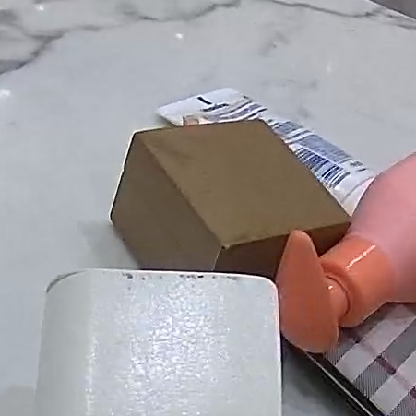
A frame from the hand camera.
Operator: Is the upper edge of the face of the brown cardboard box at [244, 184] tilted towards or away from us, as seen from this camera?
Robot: Away
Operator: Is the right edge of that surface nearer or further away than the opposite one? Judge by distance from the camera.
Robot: Further away
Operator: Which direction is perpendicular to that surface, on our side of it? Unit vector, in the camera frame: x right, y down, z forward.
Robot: (0.30, -0.70, -0.64)
